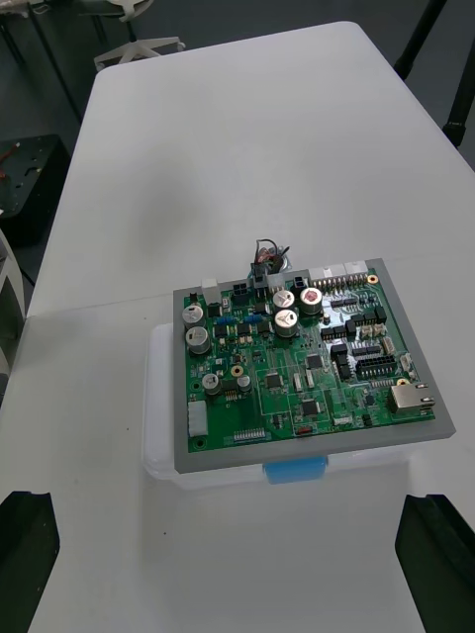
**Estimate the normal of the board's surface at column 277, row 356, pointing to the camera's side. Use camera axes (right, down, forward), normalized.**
(-0.13, -0.55, -0.83)

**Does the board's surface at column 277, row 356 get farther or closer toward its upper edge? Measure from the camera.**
farther

